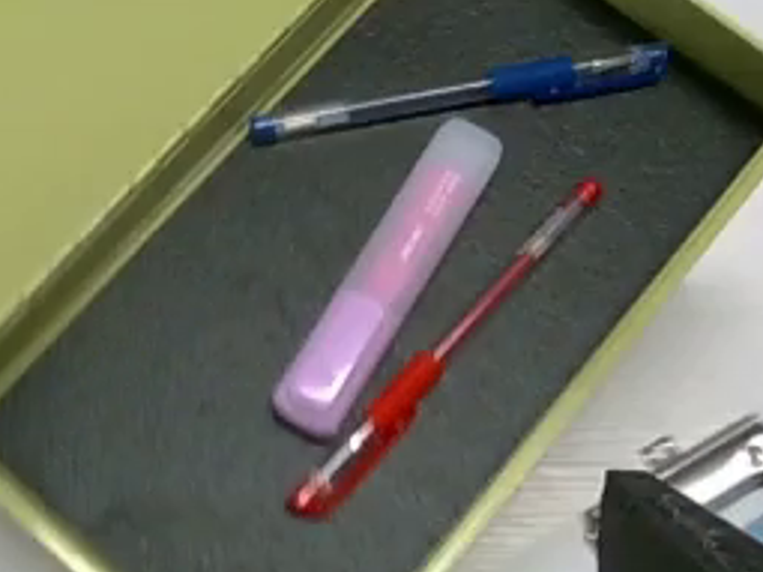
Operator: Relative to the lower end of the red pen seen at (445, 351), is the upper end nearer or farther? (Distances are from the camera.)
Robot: Farther
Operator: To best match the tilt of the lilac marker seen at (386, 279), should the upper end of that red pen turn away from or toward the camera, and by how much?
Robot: Turn it 3° away from the camera
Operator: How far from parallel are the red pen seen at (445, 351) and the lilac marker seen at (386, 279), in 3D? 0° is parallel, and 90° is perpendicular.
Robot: 11°
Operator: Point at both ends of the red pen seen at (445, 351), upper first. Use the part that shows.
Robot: (595, 179) and (299, 518)
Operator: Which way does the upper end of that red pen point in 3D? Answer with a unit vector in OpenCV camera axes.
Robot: x=0.64, y=-0.70, z=0.33
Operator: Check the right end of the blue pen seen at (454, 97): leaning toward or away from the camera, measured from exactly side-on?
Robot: Away
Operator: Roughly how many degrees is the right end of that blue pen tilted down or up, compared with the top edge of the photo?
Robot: 9° up
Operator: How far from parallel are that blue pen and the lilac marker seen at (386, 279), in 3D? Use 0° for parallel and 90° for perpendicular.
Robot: 51°
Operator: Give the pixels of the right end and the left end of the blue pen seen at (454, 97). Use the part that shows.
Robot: (670, 62) and (248, 131)
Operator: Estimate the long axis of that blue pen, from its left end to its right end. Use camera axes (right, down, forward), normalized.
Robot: x=0.98, y=-0.16, z=0.08
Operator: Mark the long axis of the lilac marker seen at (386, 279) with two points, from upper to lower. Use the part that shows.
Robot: (478, 126) and (296, 428)
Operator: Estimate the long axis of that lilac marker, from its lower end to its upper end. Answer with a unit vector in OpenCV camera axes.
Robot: x=0.48, y=-0.79, z=0.39
